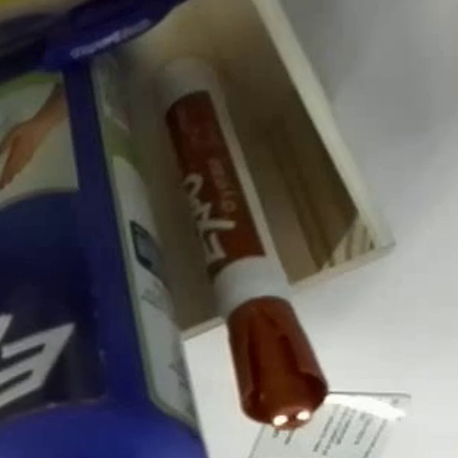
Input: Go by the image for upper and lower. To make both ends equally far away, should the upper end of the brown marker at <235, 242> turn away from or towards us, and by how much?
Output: Turn it towards us by 44 degrees
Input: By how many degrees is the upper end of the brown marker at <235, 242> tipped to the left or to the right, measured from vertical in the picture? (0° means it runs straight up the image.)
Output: To the left by 18 degrees
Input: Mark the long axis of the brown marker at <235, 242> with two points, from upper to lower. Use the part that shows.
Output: <178, 60> and <294, 426>
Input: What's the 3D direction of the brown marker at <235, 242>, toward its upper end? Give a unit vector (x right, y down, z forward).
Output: (-0.22, -0.69, 0.69)
